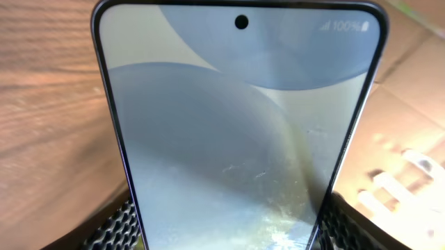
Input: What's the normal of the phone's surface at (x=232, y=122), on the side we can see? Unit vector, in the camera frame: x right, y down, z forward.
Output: (0.00, 0.44, -0.90)
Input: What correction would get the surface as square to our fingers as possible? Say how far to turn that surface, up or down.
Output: 0°
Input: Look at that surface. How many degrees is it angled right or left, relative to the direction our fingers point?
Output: 0°
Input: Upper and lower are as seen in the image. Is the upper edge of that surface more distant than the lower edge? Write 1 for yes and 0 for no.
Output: 0
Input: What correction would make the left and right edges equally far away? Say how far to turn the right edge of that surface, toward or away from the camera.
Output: Turn it 3° toward the camera
